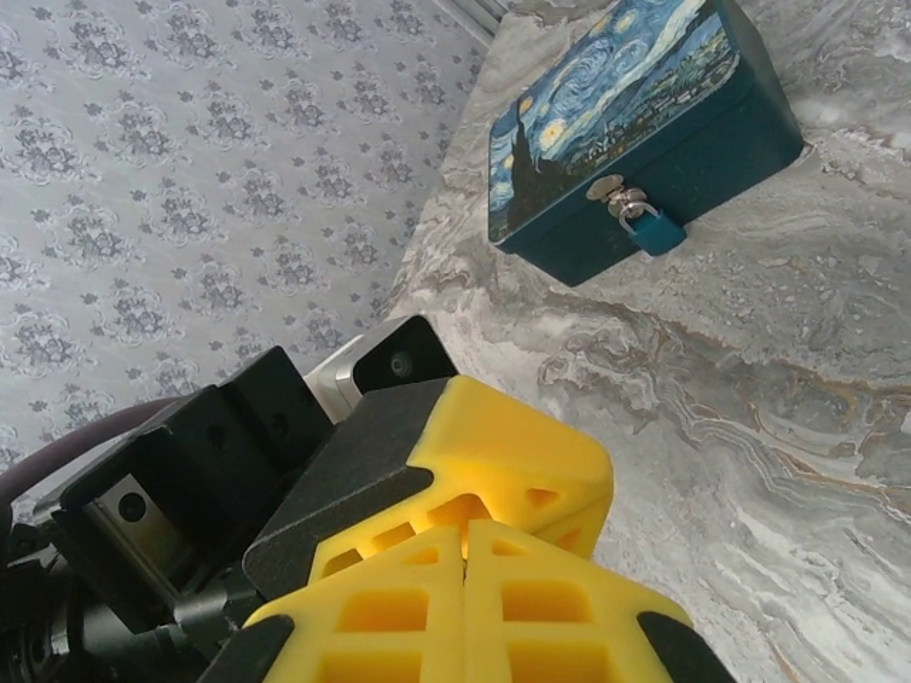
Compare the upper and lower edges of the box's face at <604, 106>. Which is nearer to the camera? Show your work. Normal (right, down, forward): [-0.78, -0.33, -0.54]
Result: the lower edge
